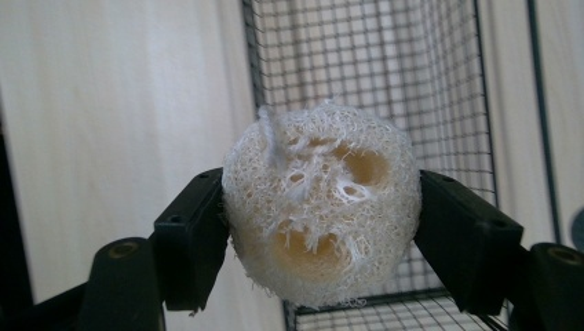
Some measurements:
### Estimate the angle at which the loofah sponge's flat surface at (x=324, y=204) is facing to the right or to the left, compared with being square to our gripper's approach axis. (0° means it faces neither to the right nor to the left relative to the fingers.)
right by 2°

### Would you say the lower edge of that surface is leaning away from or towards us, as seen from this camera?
away

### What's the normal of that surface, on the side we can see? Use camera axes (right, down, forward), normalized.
[0.04, 0.14, -0.99]

